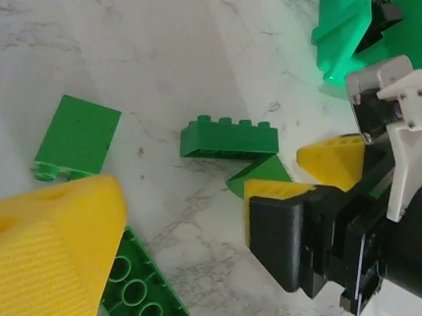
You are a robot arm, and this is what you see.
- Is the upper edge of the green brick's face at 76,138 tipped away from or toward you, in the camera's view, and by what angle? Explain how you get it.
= Normal (right, down, forward): [0.39, -0.17, -0.90]
Result: 12° away
